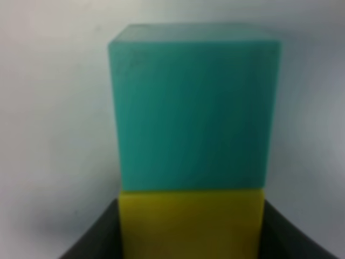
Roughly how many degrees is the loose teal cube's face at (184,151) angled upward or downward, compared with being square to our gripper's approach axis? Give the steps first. Normal (right, down, forward): x=0.06, y=0.41, z=-0.91
Fingers: x=-0.01, y=-0.38, z=0.93
Result: 2 degrees downward.
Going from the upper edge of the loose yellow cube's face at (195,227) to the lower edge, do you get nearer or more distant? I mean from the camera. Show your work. Normal (right, down, forward): x=0.05, y=0.38, z=-0.93
Result: More distant.
